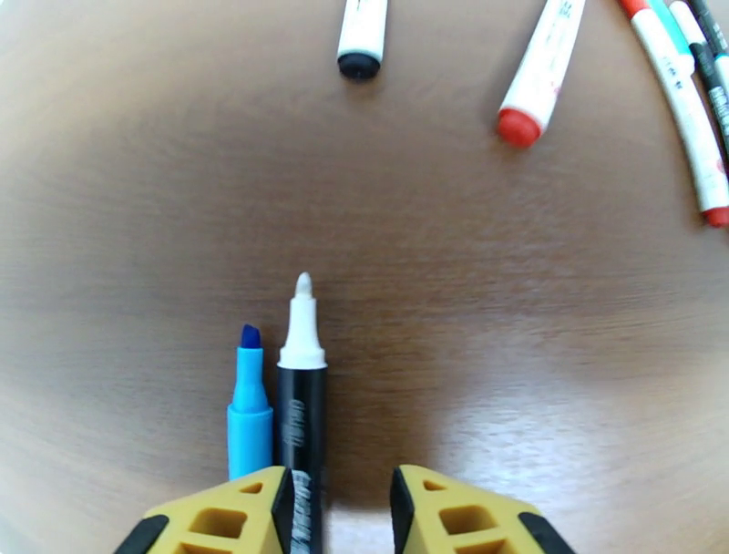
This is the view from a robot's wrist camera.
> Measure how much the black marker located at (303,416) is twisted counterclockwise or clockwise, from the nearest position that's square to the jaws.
CCW by 2 degrees
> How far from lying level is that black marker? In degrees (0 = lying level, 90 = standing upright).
3 degrees
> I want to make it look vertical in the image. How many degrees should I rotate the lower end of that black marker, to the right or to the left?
turn it left by 3 degrees
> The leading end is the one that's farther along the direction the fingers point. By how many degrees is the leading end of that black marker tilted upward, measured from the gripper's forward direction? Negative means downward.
58
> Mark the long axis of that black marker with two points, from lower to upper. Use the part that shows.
(312,553) and (299,272)
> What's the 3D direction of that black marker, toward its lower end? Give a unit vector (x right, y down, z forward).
[0.03, 0.99, -0.12]
